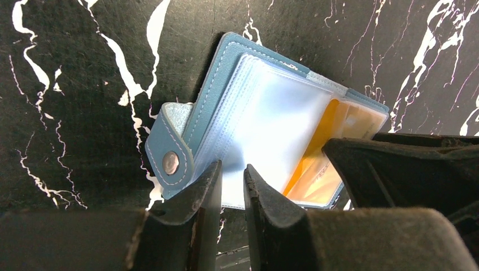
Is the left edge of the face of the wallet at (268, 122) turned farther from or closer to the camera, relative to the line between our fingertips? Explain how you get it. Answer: Normal (right, down, forward): (0.39, 0.44, -0.81)
Line between the fingertips: (1.00, 0.00, 0.02)
Result: closer to the camera
